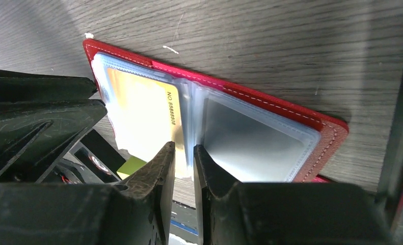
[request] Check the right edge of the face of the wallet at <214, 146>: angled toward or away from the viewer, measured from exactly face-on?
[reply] toward
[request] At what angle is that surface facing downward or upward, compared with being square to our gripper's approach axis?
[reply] 7 degrees up
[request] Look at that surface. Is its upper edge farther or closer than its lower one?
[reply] closer
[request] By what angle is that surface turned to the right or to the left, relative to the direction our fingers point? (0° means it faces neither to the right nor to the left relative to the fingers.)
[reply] 28 degrees left
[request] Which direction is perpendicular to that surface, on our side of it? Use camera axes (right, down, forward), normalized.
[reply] x=-0.44, y=0.60, z=-0.67
